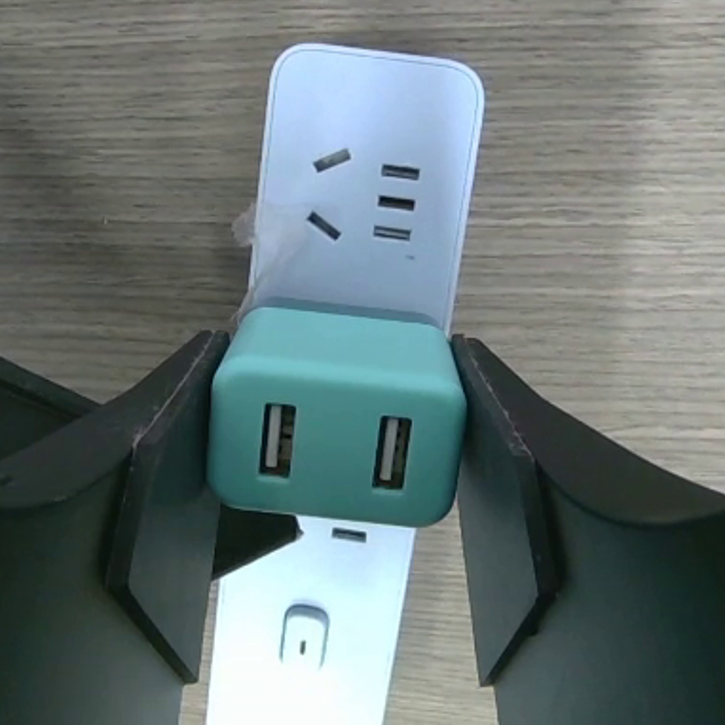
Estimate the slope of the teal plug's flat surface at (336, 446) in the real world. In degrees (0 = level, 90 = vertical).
9 deg
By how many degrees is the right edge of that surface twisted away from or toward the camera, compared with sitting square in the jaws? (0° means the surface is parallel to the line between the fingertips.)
0 deg
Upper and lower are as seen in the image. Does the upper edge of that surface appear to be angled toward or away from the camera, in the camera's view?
Toward the camera
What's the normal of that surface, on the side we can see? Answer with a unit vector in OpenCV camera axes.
[0.01, 0.27, -0.96]
